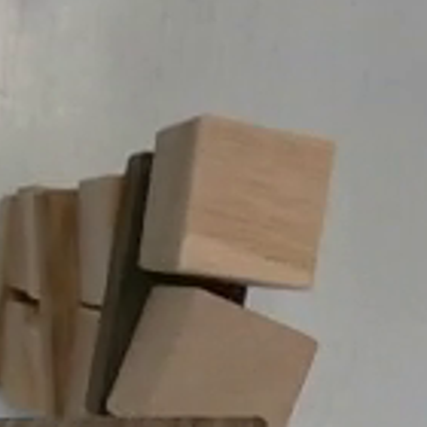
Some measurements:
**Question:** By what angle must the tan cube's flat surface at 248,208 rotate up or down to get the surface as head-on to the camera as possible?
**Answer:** turn it down by 2°

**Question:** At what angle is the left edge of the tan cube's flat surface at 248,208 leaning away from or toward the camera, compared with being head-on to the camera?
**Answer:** toward by 22°

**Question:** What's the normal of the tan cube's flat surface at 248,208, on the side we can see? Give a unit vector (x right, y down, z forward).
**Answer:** (0.35, -0.03, -0.93)

